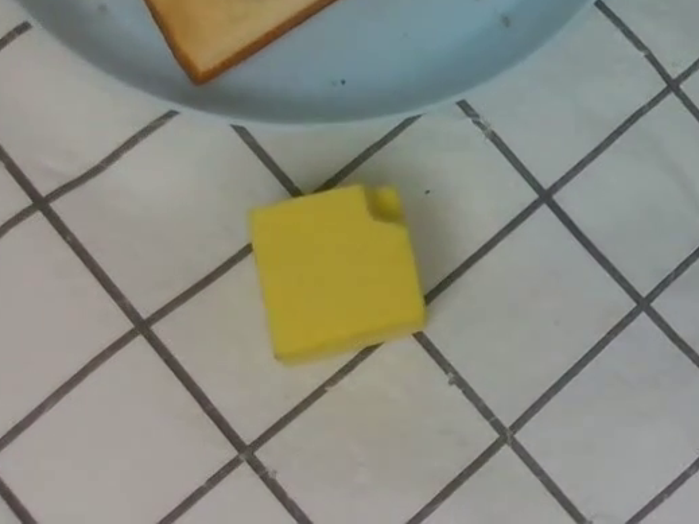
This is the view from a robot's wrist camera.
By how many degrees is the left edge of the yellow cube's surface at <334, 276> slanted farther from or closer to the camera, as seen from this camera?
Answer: Farther from the camera by 3 degrees
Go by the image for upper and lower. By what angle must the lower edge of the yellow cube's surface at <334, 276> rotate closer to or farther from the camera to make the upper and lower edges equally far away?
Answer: Turn it farther from the camera by 6 degrees
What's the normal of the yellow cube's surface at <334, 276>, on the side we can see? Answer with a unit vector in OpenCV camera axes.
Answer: x=-0.05, y=-0.11, z=-0.99
